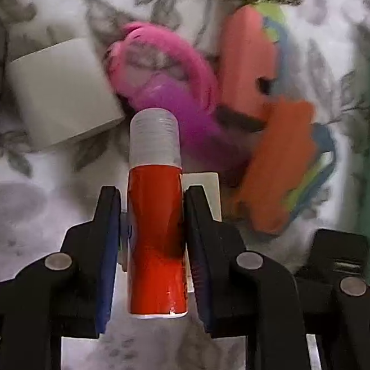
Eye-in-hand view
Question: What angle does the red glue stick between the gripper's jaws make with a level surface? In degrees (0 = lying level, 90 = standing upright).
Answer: 13°

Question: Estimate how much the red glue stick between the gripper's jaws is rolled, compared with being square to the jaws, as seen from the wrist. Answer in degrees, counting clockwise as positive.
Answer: -1

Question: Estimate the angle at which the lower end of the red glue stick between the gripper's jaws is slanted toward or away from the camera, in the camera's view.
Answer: toward by 11°

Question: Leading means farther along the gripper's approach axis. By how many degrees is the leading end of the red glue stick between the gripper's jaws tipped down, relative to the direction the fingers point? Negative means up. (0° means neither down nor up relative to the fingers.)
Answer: -47

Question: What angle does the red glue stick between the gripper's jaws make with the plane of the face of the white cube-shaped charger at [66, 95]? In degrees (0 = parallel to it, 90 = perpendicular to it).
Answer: 13°

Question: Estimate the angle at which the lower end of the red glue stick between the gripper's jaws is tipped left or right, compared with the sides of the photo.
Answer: right by 1°

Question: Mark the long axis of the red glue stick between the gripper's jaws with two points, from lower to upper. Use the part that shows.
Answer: [157, 318] and [153, 108]

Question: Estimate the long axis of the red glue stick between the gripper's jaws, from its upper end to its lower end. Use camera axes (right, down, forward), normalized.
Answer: (0.05, 0.97, -0.25)

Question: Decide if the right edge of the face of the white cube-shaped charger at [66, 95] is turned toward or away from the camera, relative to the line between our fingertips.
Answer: away

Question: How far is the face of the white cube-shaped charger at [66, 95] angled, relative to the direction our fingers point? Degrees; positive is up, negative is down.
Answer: 30

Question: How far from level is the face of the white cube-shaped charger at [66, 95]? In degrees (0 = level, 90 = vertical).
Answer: 1°

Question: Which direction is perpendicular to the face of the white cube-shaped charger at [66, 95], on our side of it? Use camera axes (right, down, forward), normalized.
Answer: (0.36, -0.03, -0.93)

